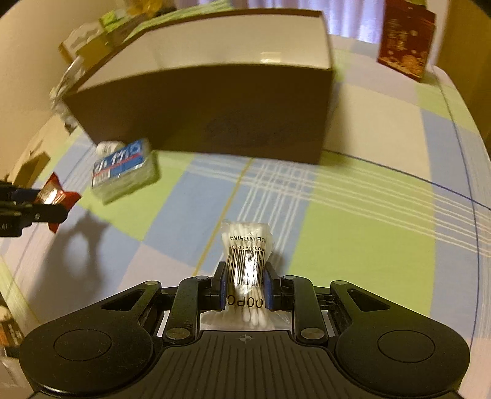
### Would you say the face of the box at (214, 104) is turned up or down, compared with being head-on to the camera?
Down.

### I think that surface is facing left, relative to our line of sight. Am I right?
Yes.

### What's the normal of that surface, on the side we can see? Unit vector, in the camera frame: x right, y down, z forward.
x=-0.24, y=0.84, z=-0.48

